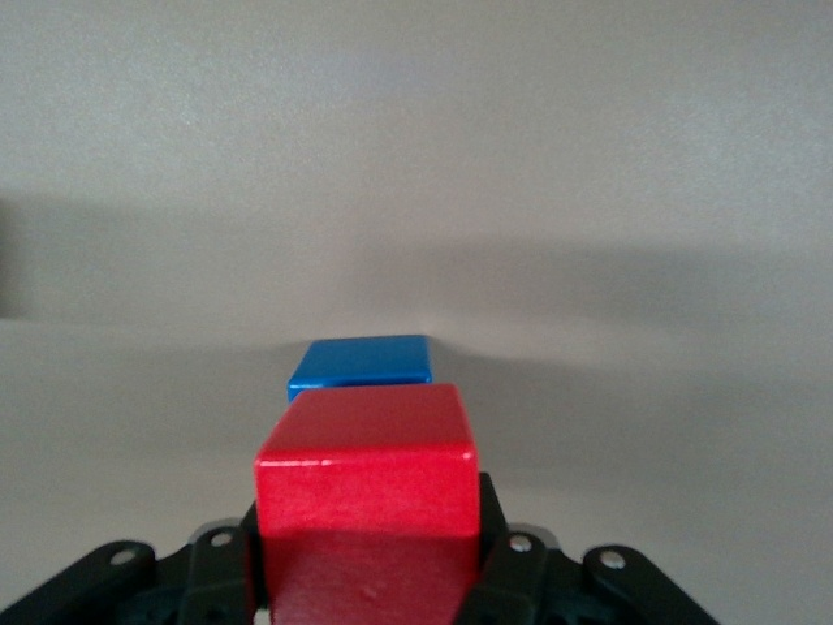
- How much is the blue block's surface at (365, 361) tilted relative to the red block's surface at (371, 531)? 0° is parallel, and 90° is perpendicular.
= 84 degrees
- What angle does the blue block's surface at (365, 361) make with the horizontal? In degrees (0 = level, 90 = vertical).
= 88 degrees
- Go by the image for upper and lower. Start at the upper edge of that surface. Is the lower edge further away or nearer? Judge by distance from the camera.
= nearer
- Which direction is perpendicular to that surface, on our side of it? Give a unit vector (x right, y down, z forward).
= (-0.04, -0.96, -0.26)
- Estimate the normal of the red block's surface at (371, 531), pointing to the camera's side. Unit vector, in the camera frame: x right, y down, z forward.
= (0.03, 0.16, -0.99)
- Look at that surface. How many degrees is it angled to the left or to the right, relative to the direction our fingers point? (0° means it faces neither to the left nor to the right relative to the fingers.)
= 2 degrees to the right
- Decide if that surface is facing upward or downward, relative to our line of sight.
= downward
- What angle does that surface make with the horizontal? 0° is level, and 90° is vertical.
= 5 degrees
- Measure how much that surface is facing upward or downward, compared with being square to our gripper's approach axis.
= 3 degrees downward
